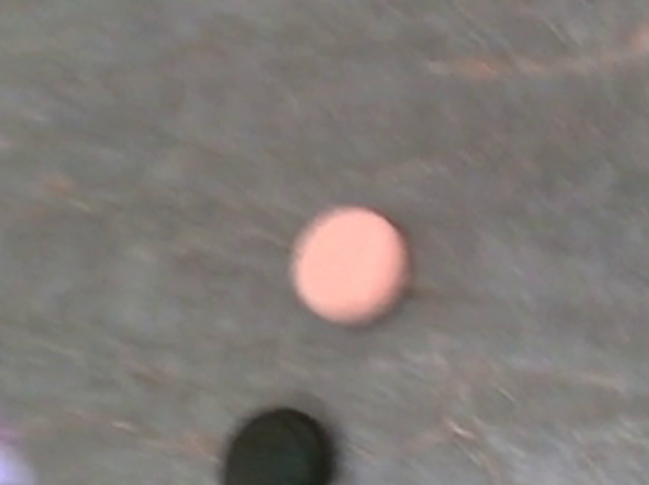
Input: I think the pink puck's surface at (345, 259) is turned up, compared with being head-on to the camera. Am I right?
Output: yep
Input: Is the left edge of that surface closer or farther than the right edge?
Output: farther
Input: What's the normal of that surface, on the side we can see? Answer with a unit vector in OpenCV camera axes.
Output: (-0.49, -0.37, -0.79)
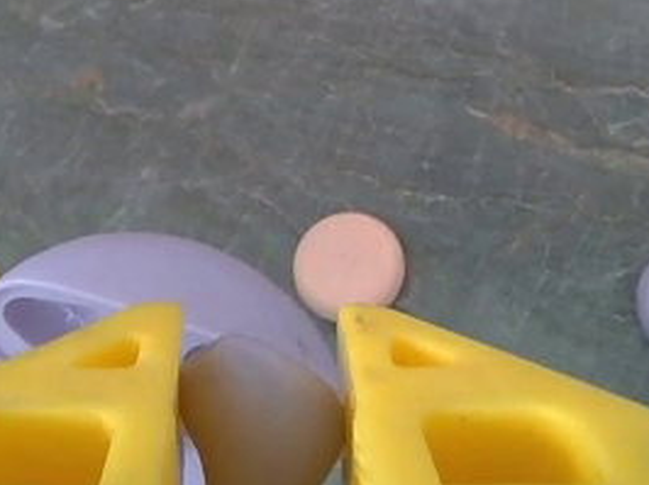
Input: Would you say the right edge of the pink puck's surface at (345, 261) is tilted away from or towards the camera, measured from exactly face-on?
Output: towards the camera
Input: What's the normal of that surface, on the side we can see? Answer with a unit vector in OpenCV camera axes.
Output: (-0.21, -0.44, -0.87)
